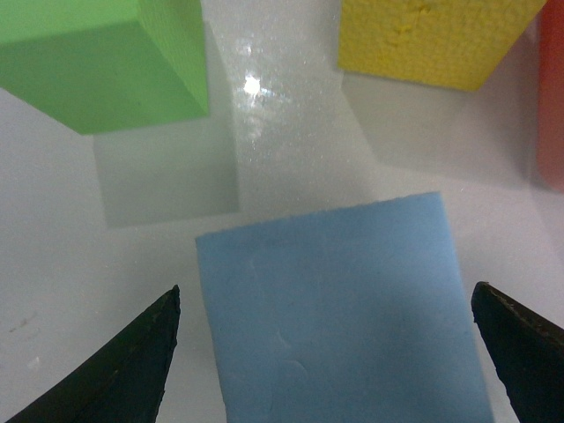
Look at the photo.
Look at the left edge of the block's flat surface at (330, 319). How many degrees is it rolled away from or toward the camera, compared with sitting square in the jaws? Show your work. Normal (right, down, forward): [-0.09, -0.16, -0.98]
Line between the fingertips: [1.00, 0.02, 0.00]
Result: away by 5 degrees
